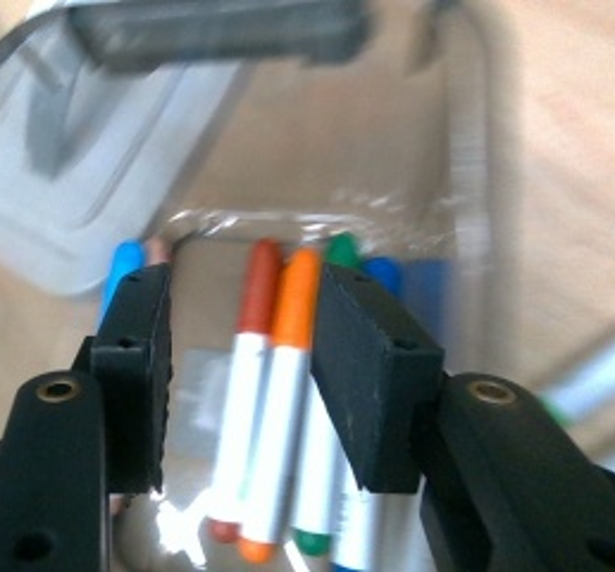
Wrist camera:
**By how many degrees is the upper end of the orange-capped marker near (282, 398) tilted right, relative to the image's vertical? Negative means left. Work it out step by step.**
Ends: upper (306, 248); lower (256, 563)
Result: 9

